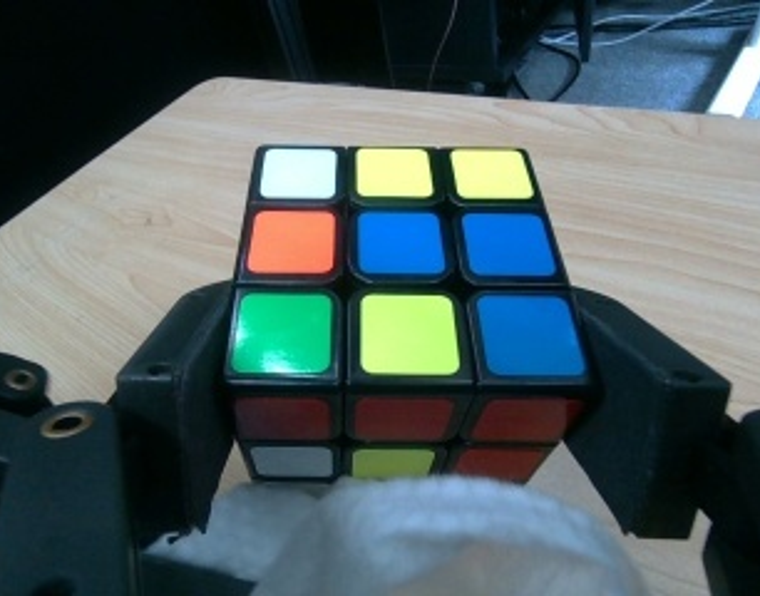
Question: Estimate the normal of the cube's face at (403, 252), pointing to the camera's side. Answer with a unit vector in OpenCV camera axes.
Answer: [0.04, -0.60, -0.80]

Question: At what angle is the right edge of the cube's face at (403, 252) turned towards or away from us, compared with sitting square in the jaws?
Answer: 1 degree towards

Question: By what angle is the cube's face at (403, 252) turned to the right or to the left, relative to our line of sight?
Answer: 6 degrees right

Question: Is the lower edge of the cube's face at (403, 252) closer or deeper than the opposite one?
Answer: closer

